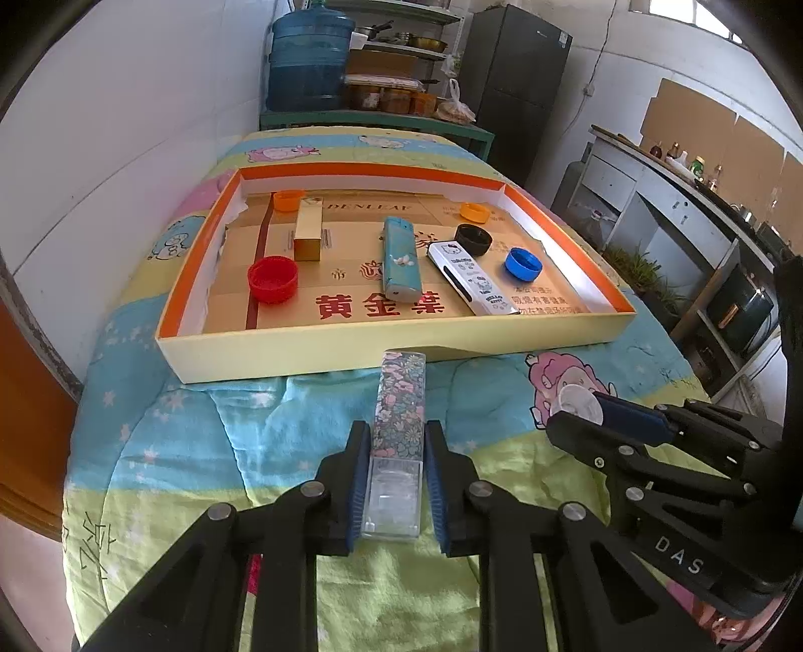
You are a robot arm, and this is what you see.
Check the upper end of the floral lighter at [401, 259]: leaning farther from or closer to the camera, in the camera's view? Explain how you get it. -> Ends: upper [399, 216]; lower [403, 303]
Axis, lower to upper (right, down, forward): x=-0.03, y=-0.78, z=0.62
Result: Farther from the camera.
